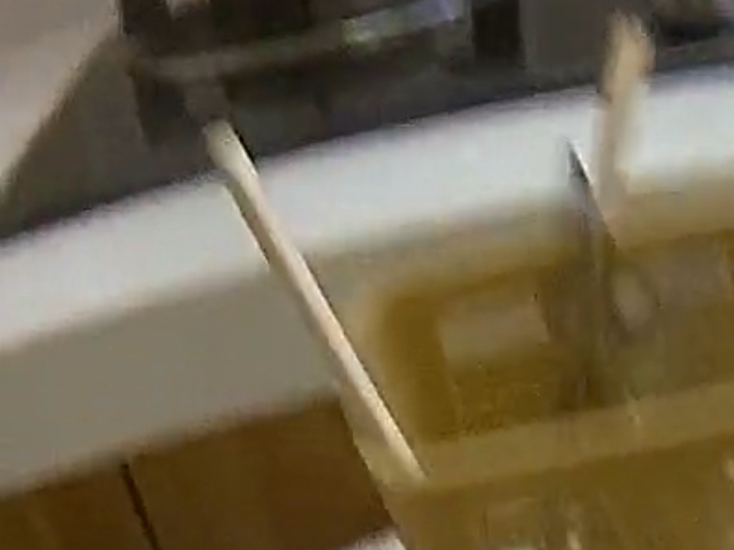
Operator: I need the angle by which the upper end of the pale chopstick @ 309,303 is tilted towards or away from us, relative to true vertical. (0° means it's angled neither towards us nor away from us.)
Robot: 8 deg away from us
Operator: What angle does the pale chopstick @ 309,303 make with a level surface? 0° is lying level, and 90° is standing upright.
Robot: 74 deg
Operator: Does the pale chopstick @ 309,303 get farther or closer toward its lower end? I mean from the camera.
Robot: farther
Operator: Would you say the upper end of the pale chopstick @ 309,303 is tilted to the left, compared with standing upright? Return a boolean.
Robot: true
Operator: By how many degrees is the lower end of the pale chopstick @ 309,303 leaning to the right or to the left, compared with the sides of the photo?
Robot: 29 deg to the right
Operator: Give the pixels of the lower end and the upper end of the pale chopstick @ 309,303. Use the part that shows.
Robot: 415,481 and 212,122
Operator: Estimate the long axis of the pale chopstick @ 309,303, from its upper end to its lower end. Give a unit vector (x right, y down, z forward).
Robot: [0.47, 0.82, 0.33]
